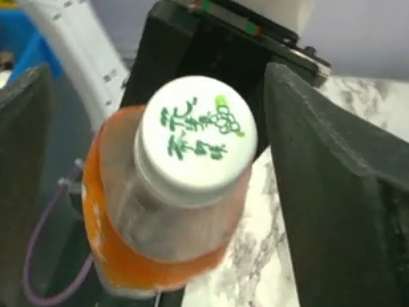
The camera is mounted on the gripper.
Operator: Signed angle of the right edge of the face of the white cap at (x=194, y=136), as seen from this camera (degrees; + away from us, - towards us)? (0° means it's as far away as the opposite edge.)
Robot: 8
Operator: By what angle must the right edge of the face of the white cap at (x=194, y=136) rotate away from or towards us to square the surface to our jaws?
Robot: turn it 7° towards us
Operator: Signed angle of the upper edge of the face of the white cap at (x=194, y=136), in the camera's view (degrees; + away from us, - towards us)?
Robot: 21
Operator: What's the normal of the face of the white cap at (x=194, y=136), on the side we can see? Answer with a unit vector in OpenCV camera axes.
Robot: (0.15, -0.32, -0.93)
